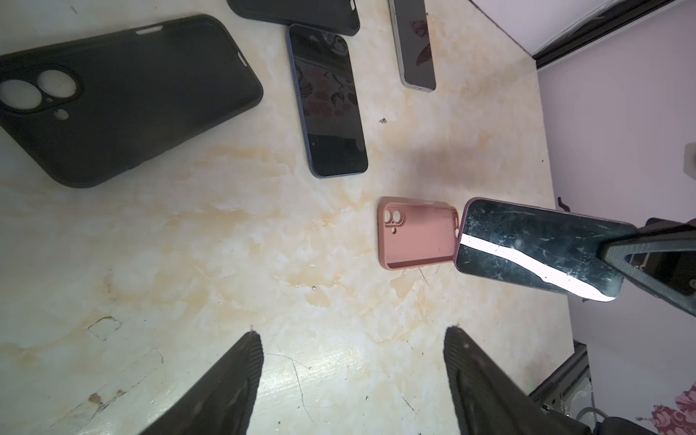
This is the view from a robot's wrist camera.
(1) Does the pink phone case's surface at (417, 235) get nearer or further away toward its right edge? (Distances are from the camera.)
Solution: Further away
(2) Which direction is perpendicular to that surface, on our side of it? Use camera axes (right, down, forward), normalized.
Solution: (0.54, -0.10, -0.83)
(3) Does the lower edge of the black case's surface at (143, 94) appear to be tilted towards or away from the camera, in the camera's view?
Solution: Towards
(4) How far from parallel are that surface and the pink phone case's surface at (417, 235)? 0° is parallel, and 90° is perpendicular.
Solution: 1 degree
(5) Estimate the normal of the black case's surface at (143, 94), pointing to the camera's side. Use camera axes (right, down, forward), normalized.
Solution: (0.54, -0.08, -0.84)
